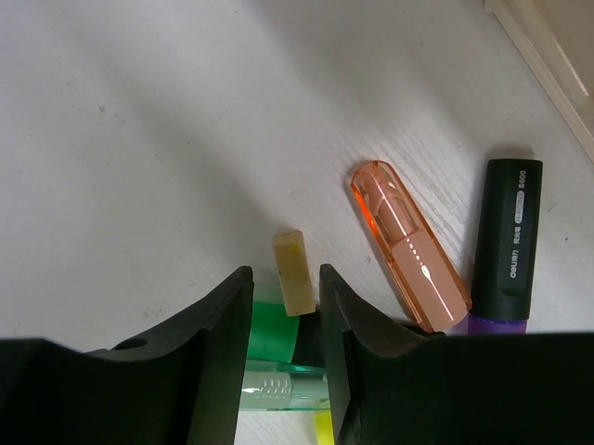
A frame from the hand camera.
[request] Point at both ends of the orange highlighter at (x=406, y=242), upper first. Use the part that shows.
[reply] (x=362, y=165) and (x=453, y=325)
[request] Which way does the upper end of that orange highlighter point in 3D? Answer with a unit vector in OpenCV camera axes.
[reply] (-0.52, -0.85, -0.10)
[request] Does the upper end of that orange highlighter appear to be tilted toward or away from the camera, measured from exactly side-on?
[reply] Toward the camera
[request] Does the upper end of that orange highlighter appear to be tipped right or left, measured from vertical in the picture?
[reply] Left
